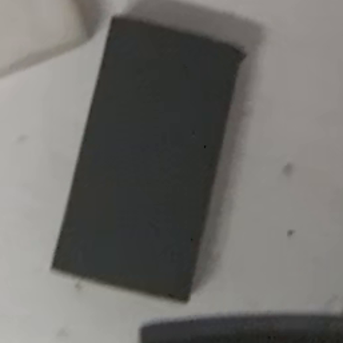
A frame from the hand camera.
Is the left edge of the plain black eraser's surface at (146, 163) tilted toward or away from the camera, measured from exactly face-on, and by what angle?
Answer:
3° away
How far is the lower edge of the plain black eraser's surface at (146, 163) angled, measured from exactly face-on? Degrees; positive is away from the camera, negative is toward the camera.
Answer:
-1
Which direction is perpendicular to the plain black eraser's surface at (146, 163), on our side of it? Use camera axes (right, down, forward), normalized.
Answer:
[-0.03, 0.00, -1.00]
